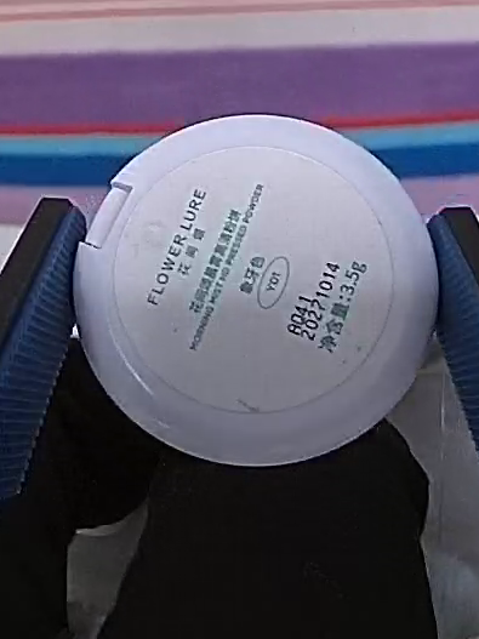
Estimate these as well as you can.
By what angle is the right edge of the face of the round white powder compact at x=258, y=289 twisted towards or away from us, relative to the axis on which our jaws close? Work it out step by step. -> Normal (right, down, forward): x=0.00, y=-0.12, z=-0.99
Line between the fingertips: x=1.00, y=0.00, z=-0.01
Result: Away by 1 degree.
